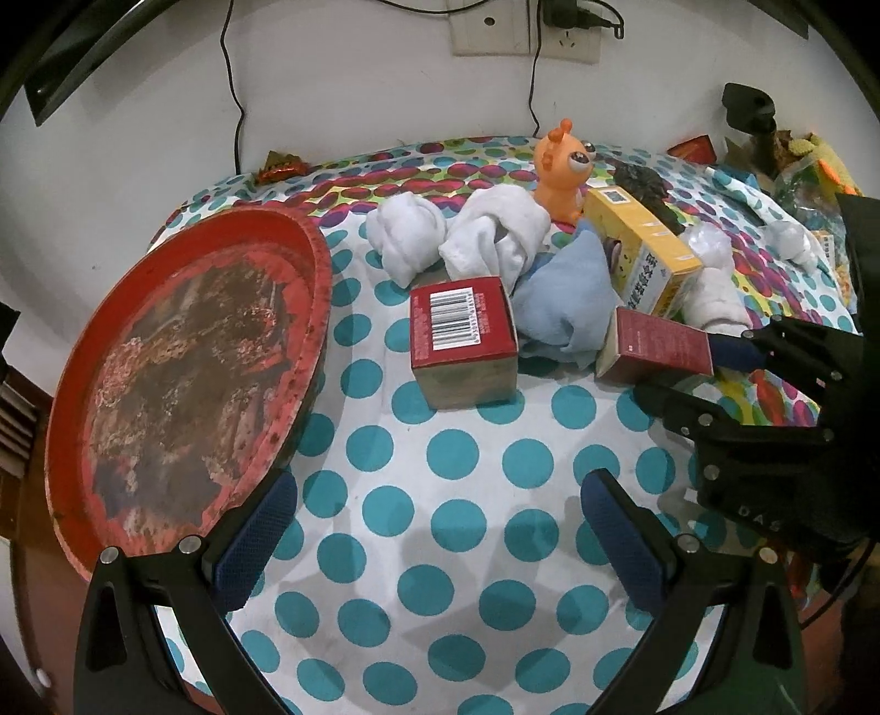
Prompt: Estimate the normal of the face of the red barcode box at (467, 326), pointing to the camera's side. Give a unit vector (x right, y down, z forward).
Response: (-0.15, -0.51, -0.85)

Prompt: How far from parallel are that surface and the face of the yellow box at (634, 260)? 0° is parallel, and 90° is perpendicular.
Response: 86°

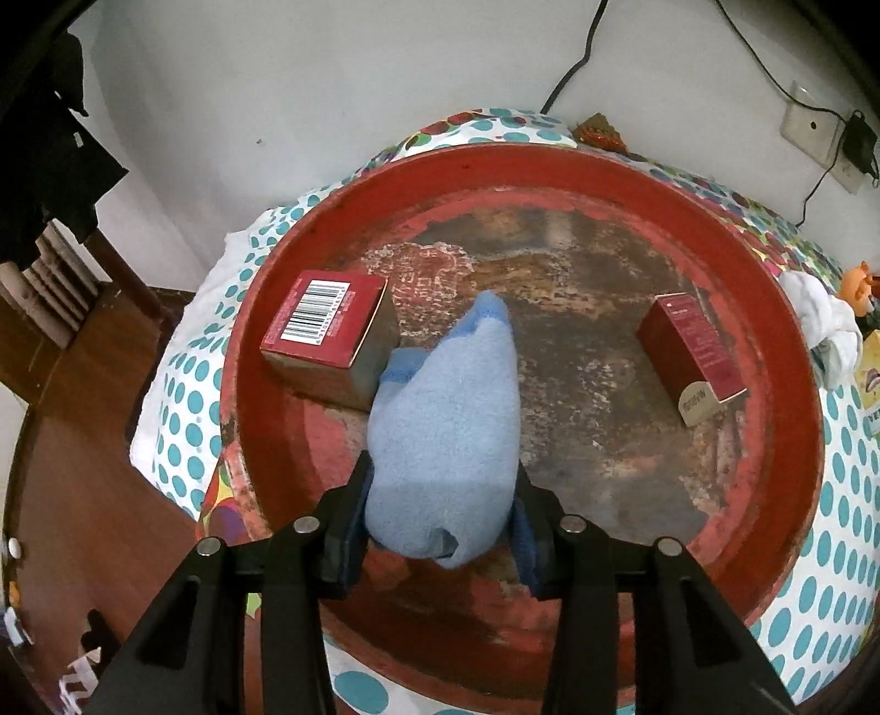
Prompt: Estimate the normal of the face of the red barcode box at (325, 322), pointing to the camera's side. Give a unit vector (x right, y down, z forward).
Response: (-0.05, -0.50, -0.86)

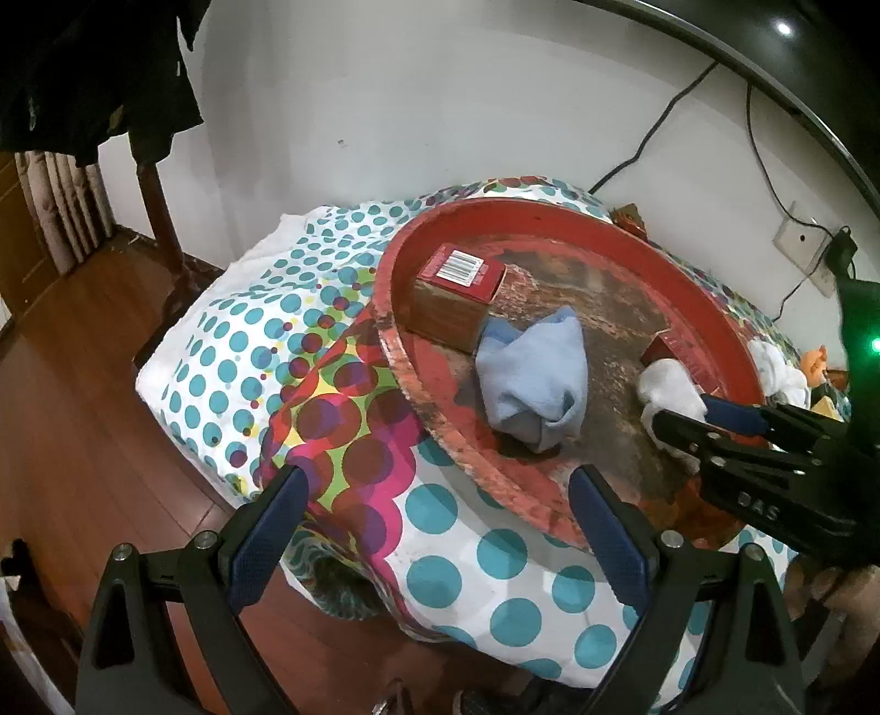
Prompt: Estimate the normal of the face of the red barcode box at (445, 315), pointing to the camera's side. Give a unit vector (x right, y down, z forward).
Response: (-0.35, 0.67, -0.66)

